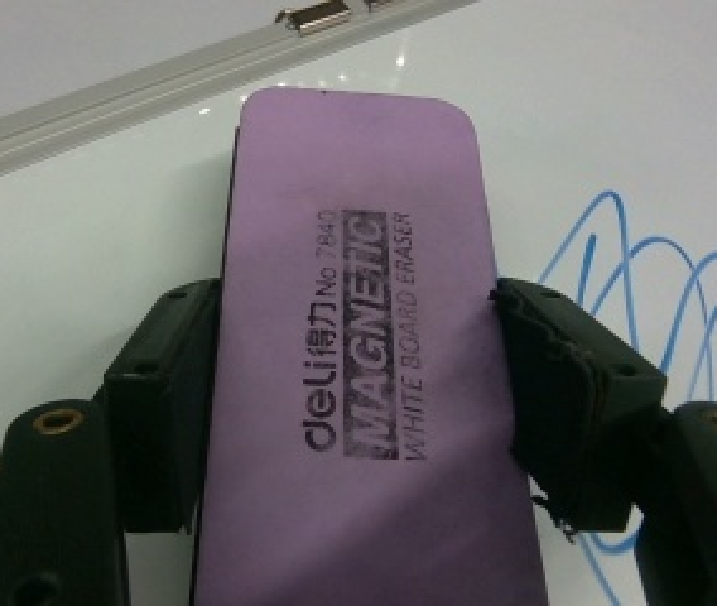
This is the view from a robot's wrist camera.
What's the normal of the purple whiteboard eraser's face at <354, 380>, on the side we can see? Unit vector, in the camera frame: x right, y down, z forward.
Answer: x=0.15, y=-0.41, z=-0.90
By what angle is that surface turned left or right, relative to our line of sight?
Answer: Right by 9°
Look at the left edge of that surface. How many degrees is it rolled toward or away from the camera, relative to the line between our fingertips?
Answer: Toward by 4°
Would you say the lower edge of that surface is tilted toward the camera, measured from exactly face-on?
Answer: Yes
